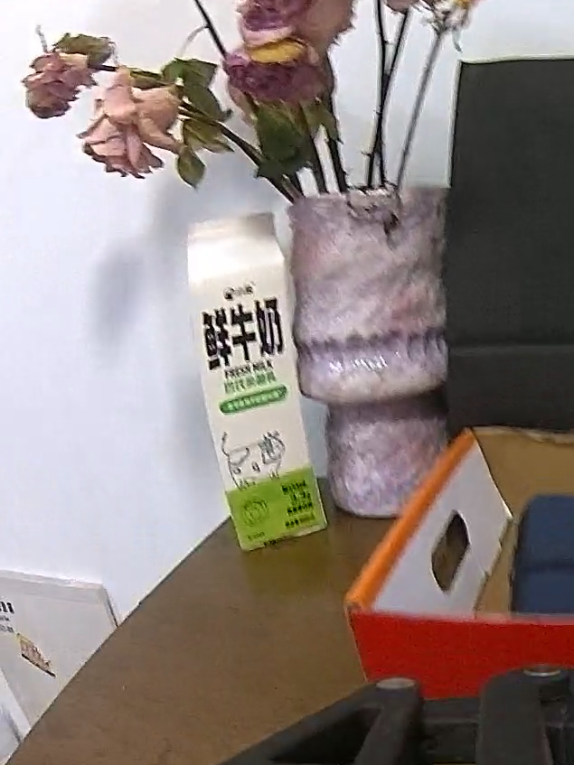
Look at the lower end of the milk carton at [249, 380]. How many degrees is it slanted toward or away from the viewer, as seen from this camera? Away by 9 degrees
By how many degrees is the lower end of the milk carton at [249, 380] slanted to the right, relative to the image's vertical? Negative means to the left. 8
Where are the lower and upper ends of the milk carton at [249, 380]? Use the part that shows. [280, 542] and [236, 217]
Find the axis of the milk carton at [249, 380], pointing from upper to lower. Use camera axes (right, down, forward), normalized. (0.16, 0.97, 0.16)
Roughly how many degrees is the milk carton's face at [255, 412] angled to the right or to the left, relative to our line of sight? Right by 6 degrees
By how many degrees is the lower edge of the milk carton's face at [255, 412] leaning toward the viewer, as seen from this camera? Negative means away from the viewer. -11
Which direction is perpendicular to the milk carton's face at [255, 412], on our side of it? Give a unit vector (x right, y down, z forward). (0.15, 0.15, -0.98)
